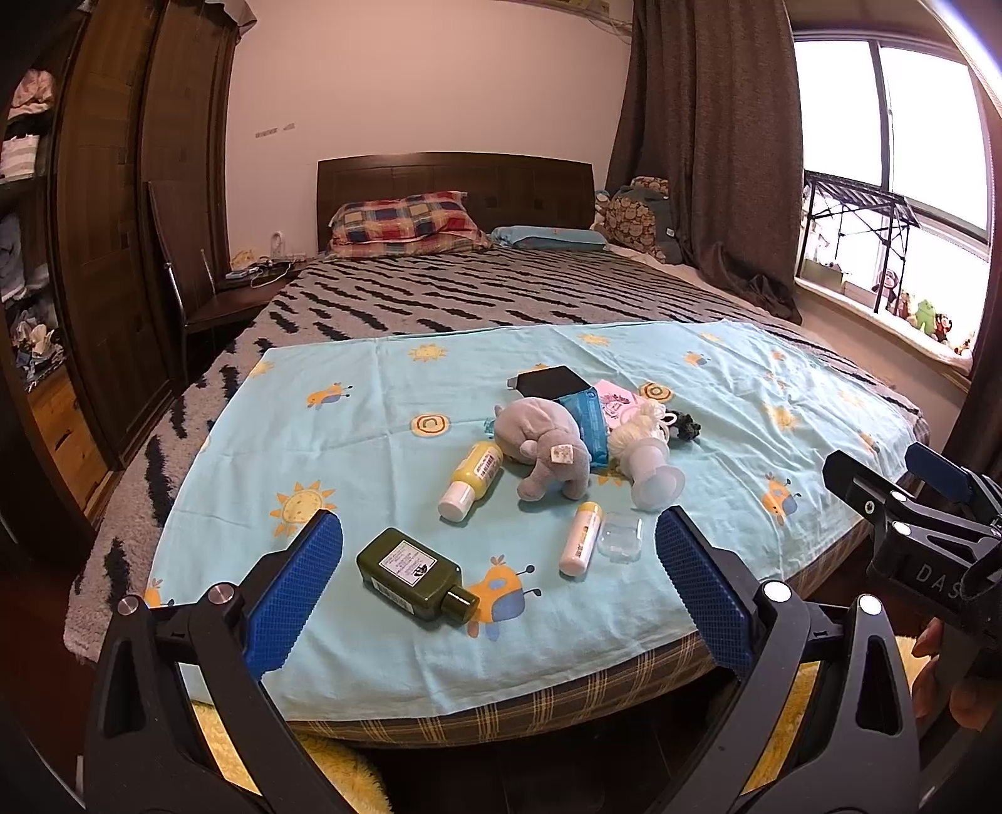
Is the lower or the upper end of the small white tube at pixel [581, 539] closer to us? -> Lower
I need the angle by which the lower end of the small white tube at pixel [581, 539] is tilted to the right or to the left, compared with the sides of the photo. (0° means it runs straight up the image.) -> Left by 17°
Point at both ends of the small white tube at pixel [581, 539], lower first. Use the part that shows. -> [570, 576] and [592, 502]
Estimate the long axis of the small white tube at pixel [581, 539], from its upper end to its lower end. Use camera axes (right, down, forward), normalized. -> [-0.36, 0.51, -0.78]
